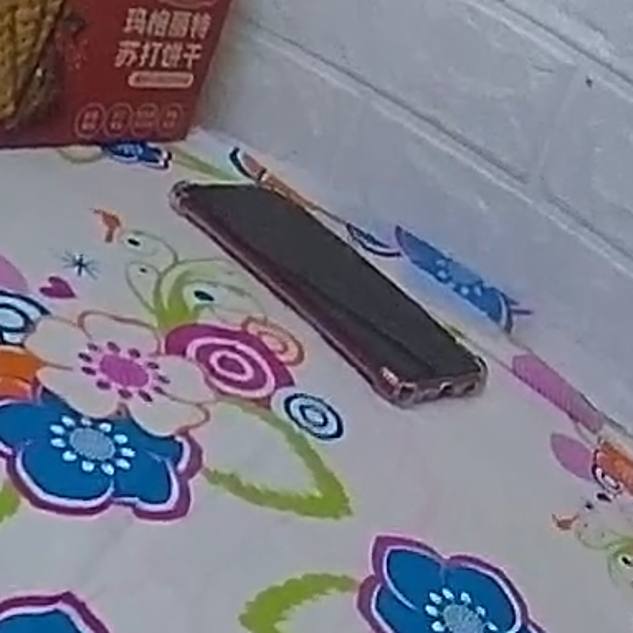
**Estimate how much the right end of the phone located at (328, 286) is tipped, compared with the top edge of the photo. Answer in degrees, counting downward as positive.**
40

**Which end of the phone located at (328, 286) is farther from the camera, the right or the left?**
Left.

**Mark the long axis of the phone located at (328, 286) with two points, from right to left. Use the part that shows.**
(466, 408) and (183, 172)

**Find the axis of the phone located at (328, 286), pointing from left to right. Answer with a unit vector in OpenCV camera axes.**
x=0.69, y=0.56, z=-0.47

